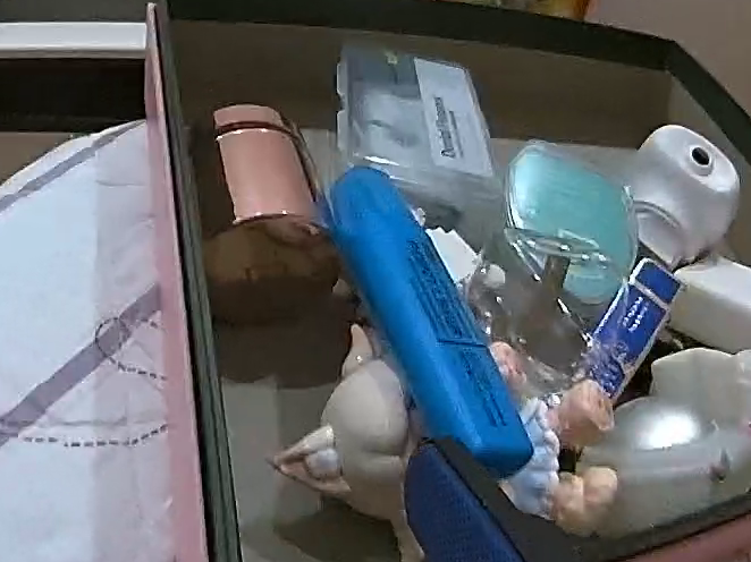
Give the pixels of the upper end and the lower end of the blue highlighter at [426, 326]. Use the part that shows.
[340, 175] and [502, 480]

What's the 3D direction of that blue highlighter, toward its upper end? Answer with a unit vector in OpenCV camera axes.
[-0.35, -0.65, 0.68]

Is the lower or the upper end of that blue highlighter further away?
The upper end.

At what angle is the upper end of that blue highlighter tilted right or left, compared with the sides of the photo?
28 deg left.

